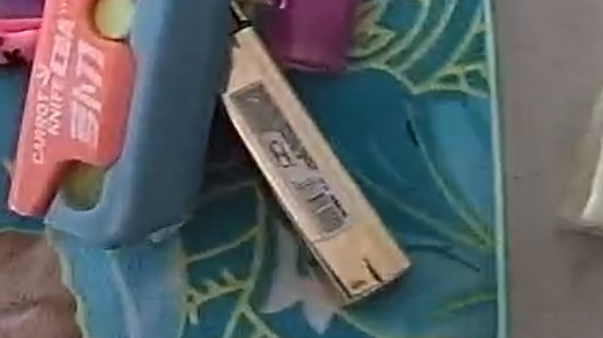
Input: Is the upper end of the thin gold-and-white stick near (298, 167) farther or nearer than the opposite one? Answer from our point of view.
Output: farther
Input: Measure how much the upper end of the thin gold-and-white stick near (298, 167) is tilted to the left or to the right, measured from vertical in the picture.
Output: to the left by 30 degrees
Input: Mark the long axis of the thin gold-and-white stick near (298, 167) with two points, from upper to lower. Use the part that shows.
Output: (225, 36) and (374, 293)
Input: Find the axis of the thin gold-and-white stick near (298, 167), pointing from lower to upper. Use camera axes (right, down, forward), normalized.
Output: (-0.47, -0.87, 0.15)
